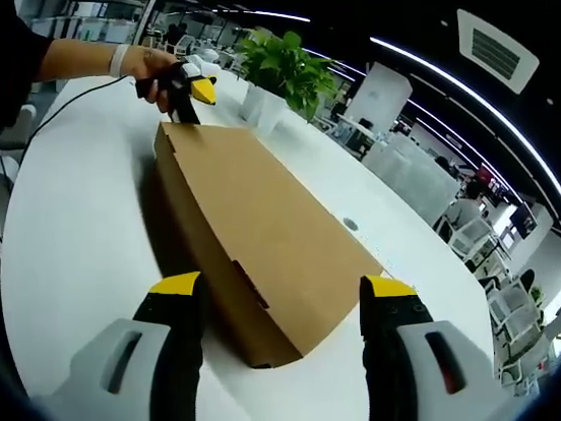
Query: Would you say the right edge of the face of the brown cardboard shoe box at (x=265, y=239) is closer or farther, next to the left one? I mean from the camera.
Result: Farther
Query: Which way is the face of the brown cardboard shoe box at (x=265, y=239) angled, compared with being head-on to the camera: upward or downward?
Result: Upward
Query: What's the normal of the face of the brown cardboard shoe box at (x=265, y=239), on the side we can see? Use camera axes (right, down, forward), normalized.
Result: (0.45, -0.70, -0.55)
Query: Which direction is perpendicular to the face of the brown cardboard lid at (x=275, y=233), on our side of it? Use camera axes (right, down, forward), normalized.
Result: (0.45, -0.70, -0.55)
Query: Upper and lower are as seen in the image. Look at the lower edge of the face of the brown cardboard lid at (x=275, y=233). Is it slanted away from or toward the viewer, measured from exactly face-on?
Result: Toward the viewer
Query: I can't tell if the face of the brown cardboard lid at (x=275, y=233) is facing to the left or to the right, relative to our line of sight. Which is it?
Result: To the right
